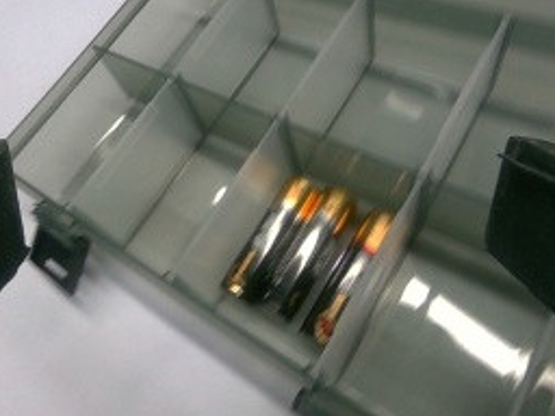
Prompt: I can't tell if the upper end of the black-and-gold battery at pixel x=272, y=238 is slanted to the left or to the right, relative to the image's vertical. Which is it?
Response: right

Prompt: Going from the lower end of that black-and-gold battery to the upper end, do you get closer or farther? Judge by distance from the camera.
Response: farther

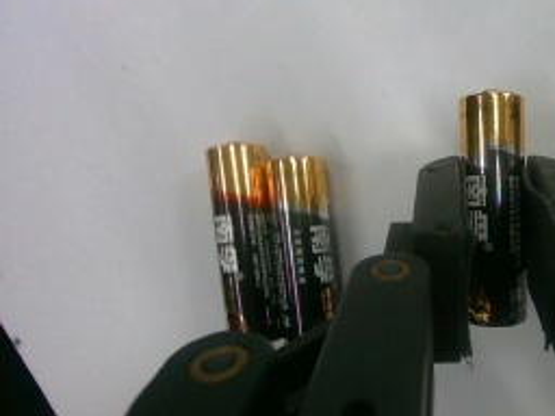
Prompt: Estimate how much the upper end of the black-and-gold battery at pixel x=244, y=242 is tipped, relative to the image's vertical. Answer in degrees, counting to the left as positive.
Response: 6

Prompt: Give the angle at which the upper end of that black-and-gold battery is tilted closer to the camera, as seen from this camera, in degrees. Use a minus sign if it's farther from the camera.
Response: 0

